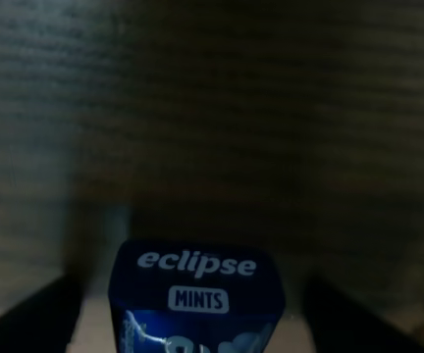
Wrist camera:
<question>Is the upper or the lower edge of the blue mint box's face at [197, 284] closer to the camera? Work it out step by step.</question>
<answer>Normal (right, down, forward): [0.13, -0.76, -0.64]
Result: the lower edge</answer>
